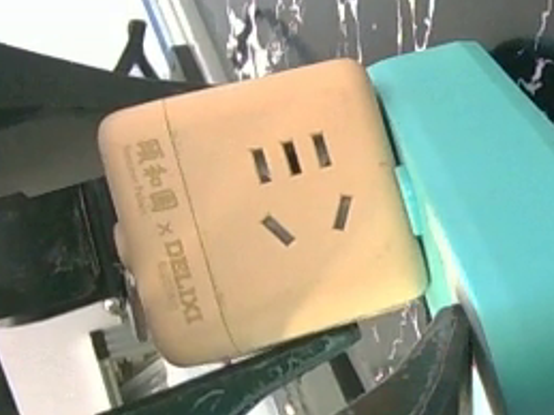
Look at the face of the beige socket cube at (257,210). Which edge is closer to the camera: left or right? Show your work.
Normal (right, down, forward): (-0.14, -0.12, -0.98)
Result: The right edge
